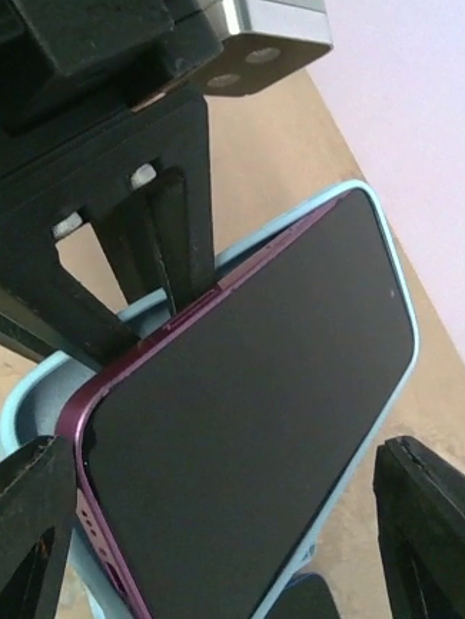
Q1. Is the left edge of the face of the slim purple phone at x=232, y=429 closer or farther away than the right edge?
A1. Closer

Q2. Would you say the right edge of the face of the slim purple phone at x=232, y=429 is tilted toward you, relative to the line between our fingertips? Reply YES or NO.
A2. NO

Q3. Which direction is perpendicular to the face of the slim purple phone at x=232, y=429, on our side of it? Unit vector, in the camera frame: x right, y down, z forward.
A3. [0.77, -0.07, -0.63]

